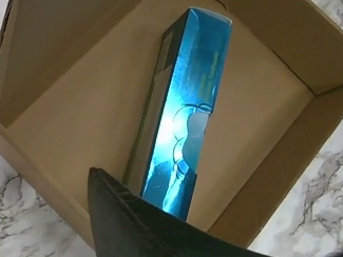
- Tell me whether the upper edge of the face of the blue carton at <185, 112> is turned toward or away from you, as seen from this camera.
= away
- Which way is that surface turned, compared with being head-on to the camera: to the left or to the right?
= right
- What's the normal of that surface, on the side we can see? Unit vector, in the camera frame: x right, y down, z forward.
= [0.41, -0.24, -0.88]
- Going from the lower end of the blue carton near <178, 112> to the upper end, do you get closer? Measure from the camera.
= no
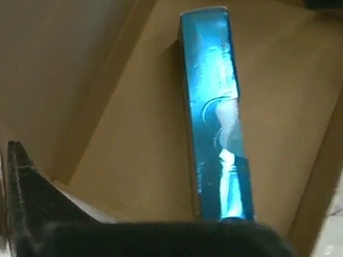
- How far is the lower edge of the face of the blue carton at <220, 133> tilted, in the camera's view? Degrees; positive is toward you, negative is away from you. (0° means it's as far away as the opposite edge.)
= 16
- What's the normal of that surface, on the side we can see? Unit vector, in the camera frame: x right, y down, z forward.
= [0.07, -0.29, -0.96]
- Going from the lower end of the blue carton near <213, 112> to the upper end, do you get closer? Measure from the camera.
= no
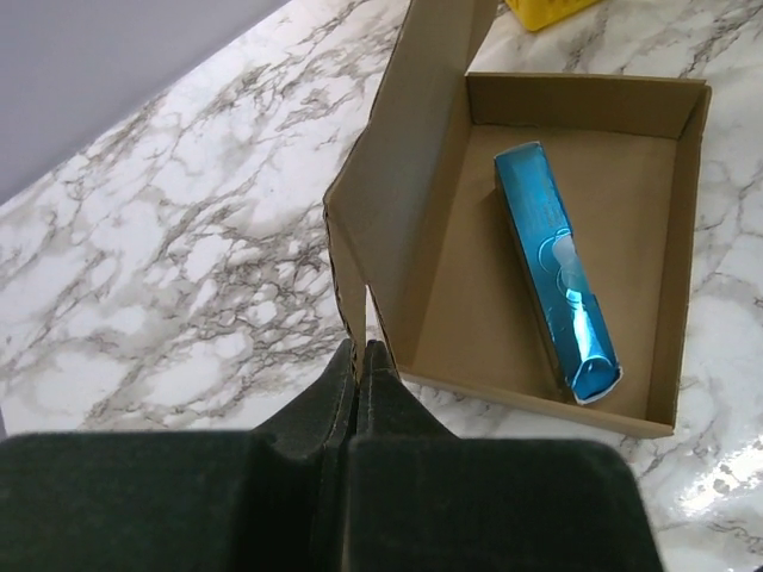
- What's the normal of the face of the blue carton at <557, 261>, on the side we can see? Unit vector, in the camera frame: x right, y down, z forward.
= [-0.27, -0.33, -0.90]
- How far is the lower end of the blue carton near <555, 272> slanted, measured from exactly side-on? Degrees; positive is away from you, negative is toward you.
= -20
